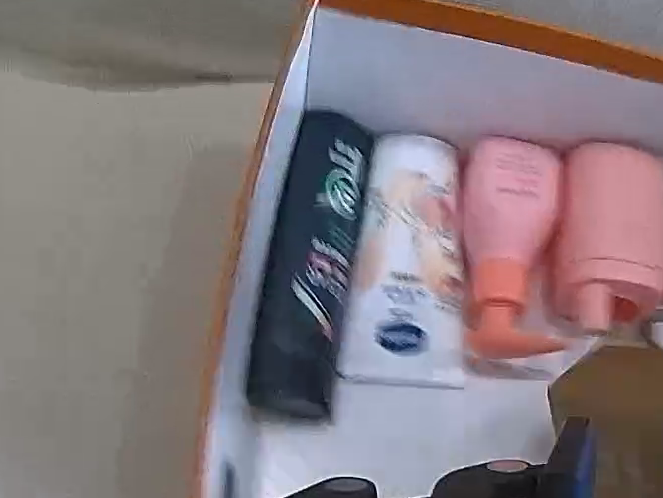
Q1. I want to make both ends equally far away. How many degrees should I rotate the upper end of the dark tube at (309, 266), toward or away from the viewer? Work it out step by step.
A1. Ends: upper (343, 113); lower (284, 420)
Axis, lower to upper (right, down, forward): x=0.17, y=-0.89, z=0.42
Result: Turn it 24° toward the viewer.

